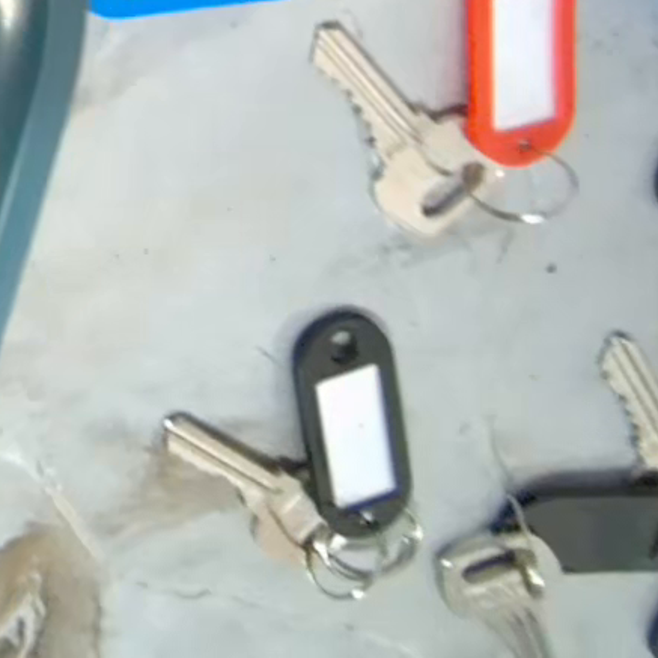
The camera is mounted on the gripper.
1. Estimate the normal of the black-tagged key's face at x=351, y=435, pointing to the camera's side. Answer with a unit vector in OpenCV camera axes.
x=0.58, y=0.50, z=-0.64
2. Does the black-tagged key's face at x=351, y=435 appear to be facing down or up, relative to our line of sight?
down
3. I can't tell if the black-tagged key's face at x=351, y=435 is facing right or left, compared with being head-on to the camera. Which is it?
right
